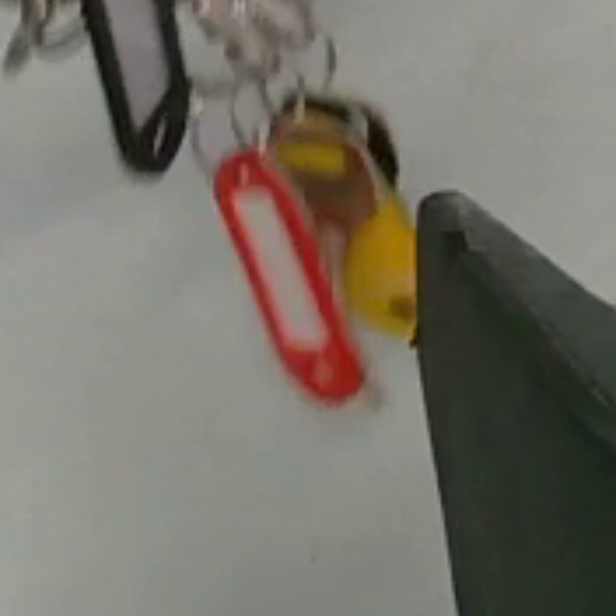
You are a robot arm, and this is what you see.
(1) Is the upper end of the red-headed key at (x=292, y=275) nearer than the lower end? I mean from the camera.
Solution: Yes.
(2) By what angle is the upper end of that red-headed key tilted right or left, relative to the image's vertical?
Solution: 18° left.
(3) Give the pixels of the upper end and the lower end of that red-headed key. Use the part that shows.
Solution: (x=249, y=148) and (x=335, y=405)
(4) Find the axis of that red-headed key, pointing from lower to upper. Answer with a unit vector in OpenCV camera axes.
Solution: x=-0.29, y=-0.87, z=-0.39
